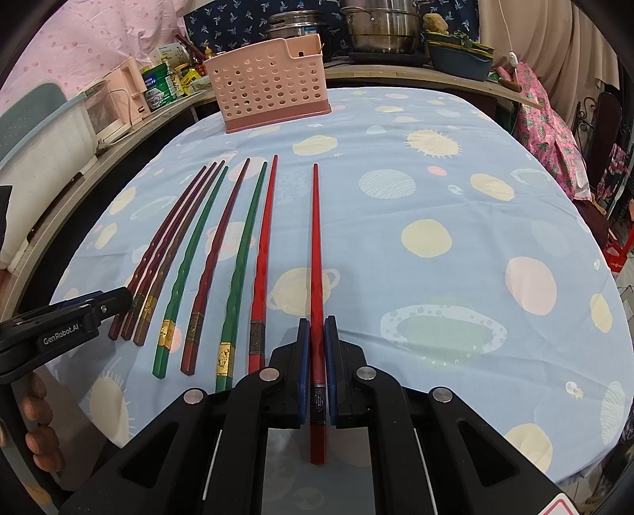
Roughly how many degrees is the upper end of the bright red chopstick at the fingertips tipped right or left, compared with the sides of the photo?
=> 0°
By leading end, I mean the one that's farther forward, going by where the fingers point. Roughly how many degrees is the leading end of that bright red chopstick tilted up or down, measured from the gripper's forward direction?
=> Up by 34°
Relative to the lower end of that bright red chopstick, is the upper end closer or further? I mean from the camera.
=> Further
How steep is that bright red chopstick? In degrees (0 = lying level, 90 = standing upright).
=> 4°
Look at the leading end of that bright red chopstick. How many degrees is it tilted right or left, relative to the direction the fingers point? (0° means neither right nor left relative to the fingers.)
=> Left by 1°
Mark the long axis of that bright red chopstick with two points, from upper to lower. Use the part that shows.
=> (315,163) and (318,464)
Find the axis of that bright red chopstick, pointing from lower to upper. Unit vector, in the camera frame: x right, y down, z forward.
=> (-0.01, -0.72, 0.69)
